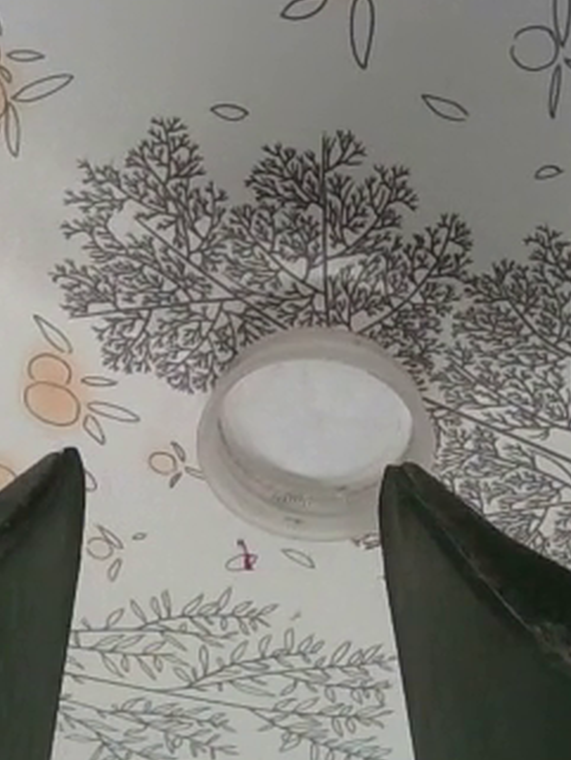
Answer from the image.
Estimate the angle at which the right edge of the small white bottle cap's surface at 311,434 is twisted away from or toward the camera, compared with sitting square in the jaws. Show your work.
Normal (right, down, forward): x=-0.08, y=0.55, z=-0.83
Line between the fingertips: x=1.00, y=0.00, z=0.04
Result: toward by 7 deg
